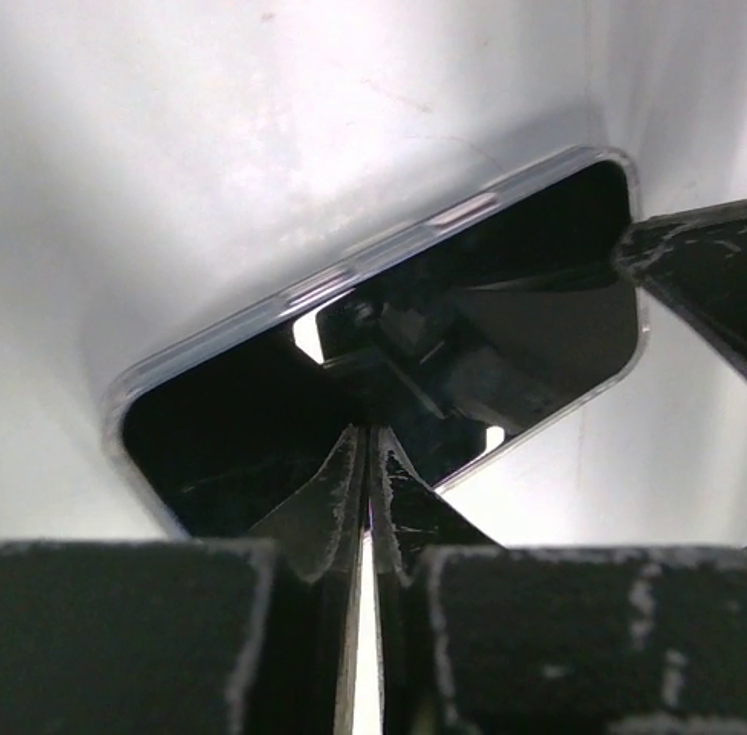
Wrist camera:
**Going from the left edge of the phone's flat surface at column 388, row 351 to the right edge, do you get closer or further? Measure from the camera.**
Further

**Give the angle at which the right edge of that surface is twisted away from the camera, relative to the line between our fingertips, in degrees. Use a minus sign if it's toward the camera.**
24

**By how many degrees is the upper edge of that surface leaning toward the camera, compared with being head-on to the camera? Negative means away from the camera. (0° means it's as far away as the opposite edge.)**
25

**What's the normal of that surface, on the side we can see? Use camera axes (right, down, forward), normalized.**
(0.42, 0.40, -0.81)

